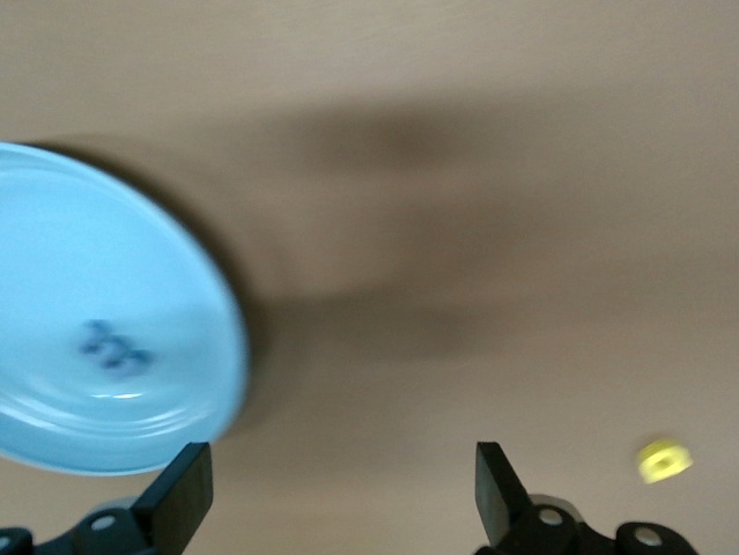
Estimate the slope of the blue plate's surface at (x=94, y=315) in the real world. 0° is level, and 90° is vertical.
2 deg

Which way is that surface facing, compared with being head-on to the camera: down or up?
down

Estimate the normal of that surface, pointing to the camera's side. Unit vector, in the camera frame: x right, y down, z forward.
x=-0.05, y=0.40, z=-0.91

